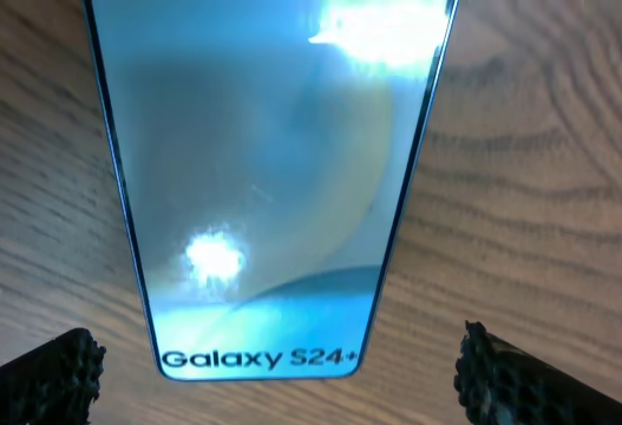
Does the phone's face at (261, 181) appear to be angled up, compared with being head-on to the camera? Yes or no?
No

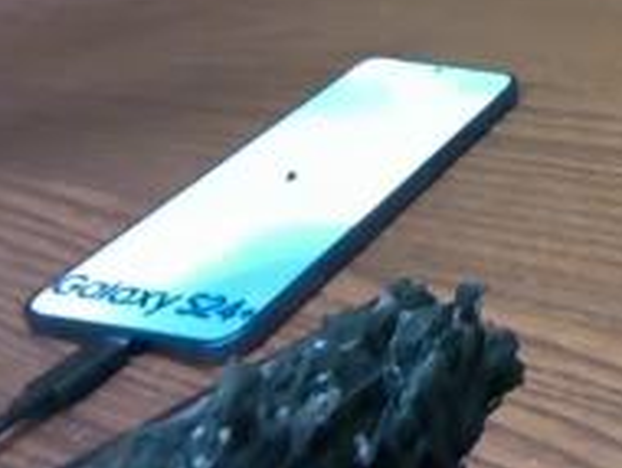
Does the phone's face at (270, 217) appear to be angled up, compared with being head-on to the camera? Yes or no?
Yes

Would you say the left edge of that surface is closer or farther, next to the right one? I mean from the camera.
Farther

